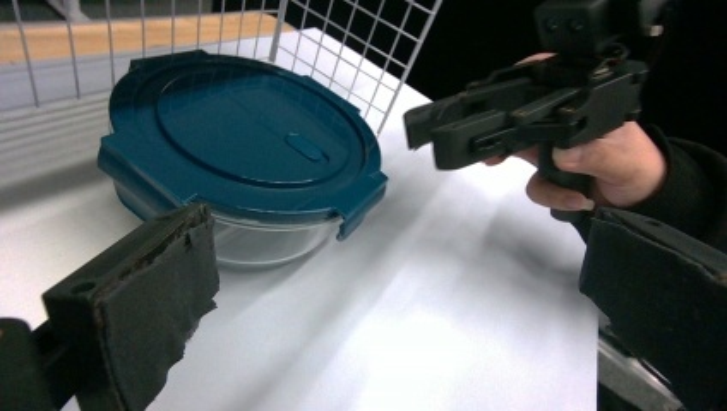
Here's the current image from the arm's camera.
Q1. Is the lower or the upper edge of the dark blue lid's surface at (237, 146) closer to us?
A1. The lower edge.

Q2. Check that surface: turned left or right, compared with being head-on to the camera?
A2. Right.

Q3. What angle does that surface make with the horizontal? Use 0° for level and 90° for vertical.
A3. 1°.

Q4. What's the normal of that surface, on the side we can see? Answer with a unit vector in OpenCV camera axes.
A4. (0.35, -0.68, -0.65)

